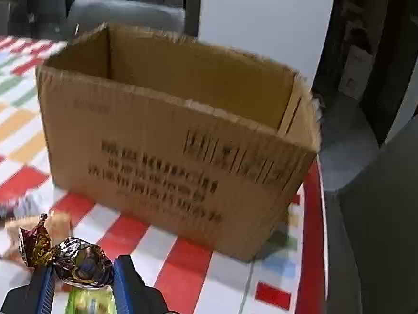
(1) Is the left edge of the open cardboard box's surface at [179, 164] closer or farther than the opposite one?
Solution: farther
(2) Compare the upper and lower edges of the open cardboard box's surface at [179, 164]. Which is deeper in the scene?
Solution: the lower edge
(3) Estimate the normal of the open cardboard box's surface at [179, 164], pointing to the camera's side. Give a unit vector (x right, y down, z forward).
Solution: x=-0.23, y=0.59, z=-0.77
